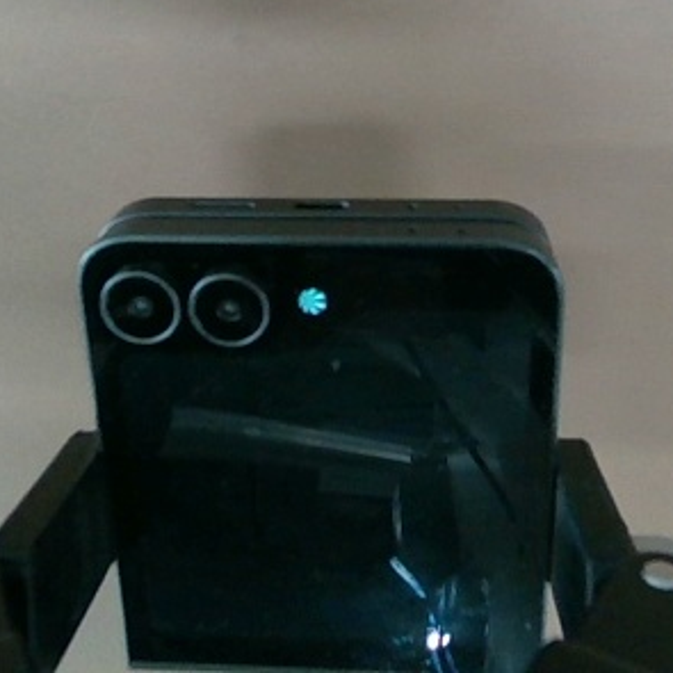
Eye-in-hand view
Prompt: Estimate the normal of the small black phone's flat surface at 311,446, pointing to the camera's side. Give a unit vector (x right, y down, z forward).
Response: [-0.12, 0.49, -0.87]

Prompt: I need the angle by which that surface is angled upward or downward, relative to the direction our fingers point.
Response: Downward by 11 degrees

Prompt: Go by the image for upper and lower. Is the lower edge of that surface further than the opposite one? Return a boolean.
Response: True

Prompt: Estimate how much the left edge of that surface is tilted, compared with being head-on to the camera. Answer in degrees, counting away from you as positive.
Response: 10

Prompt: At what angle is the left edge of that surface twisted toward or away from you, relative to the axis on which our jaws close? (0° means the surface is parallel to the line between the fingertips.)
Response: Away from me by 4 degrees

